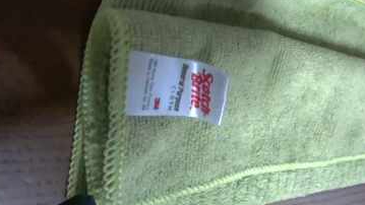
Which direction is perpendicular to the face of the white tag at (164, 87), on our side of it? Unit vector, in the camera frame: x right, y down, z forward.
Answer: [0.48, 0.26, -0.84]
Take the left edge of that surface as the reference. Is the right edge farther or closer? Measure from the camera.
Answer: farther
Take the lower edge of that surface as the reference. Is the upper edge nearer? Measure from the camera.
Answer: yes
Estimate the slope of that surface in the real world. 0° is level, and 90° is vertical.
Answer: 3 deg
